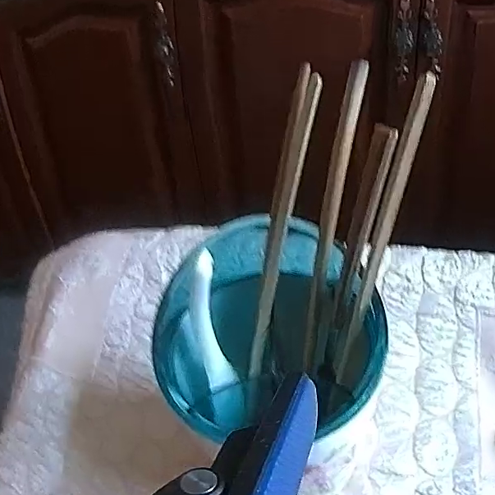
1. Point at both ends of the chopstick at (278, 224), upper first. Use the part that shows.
(314, 65) and (253, 384)
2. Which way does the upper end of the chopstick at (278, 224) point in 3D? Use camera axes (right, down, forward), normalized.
x=0.16, y=-0.96, z=-0.24
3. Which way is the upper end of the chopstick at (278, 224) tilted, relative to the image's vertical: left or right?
Right.
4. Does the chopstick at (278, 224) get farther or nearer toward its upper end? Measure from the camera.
Nearer.
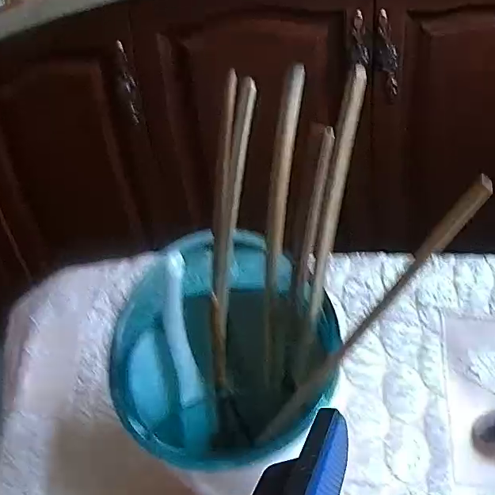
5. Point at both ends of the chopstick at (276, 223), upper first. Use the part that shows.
(296, 63) and (267, 384)
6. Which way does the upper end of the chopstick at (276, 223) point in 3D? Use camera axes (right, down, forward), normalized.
x=0.06, y=-0.97, z=-0.23
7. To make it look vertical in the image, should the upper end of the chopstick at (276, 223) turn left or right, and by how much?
Turn it left by 5 degrees.
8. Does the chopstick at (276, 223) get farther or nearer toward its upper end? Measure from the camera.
Nearer.
